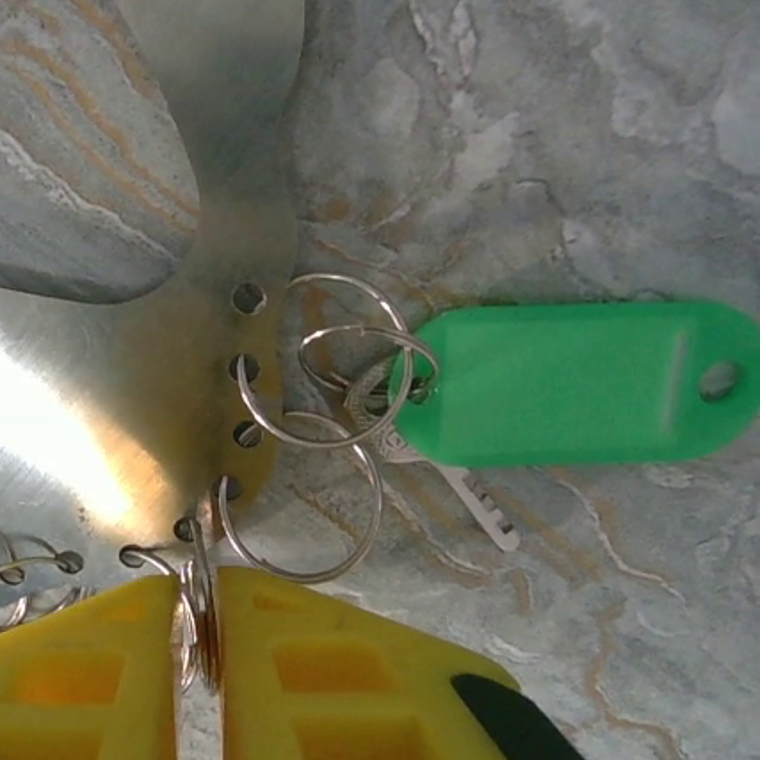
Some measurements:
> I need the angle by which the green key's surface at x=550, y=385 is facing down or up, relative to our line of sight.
Down by 19 degrees
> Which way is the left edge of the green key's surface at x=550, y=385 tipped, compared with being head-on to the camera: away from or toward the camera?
Toward the camera
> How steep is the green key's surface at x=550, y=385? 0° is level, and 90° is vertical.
5 degrees
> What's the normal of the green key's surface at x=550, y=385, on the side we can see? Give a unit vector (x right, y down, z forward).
x=0.20, y=0.30, z=-0.93
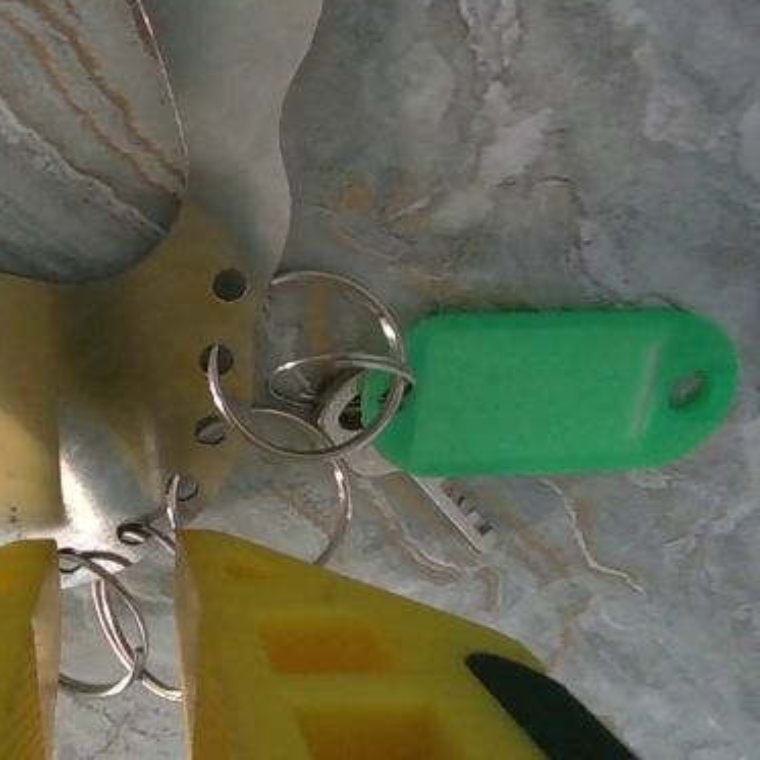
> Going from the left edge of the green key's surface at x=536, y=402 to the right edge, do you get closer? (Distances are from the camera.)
No
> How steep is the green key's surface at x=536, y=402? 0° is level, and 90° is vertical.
4 degrees
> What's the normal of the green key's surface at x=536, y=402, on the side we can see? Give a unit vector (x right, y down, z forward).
x=0.35, y=0.41, z=-0.84
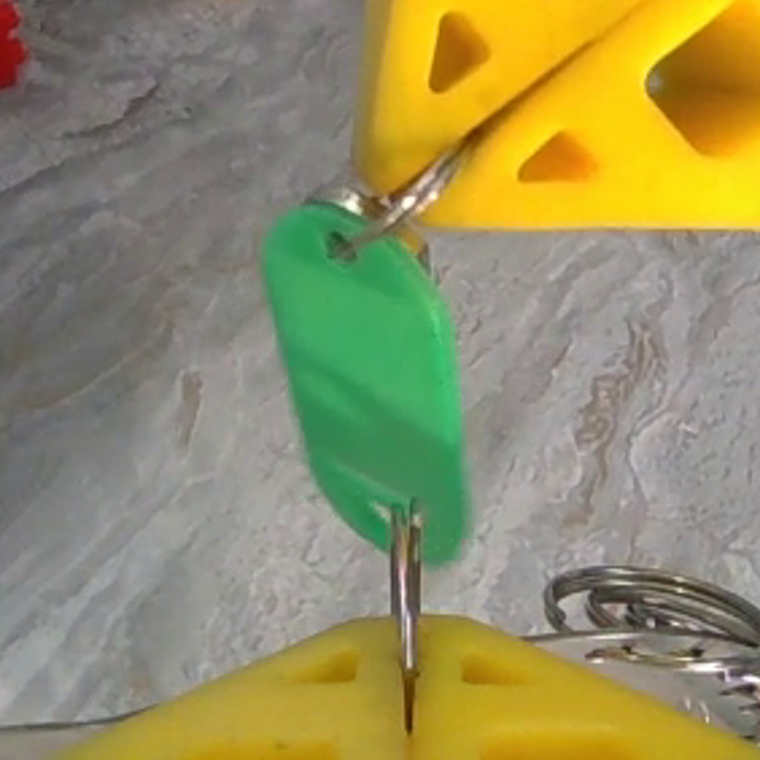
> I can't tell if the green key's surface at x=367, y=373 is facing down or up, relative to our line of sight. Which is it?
Down
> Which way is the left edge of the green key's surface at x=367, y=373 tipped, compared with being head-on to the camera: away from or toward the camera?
Away from the camera
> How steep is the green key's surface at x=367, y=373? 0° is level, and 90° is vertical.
81 degrees
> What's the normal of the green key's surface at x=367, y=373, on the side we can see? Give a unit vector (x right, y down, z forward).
x=-0.55, y=0.58, z=-0.60
